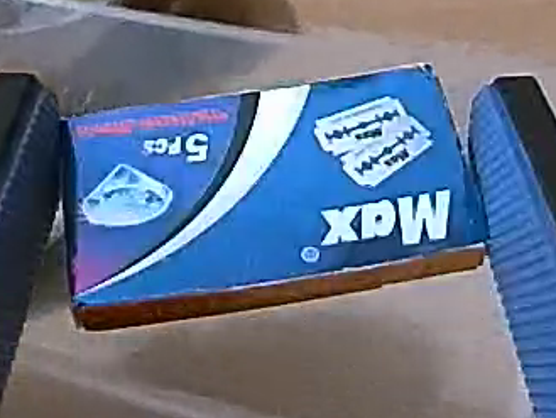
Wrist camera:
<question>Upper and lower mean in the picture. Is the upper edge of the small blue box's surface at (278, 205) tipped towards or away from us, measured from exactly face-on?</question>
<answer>away from us</answer>
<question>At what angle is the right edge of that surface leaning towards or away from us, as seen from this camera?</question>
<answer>0 deg</answer>
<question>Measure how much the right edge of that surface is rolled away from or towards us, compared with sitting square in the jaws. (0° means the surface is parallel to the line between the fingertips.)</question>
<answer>1 deg towards us</answer>
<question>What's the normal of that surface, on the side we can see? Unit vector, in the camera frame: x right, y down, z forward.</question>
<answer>x=0.00, y=-0.41, z=-0.91</answer>
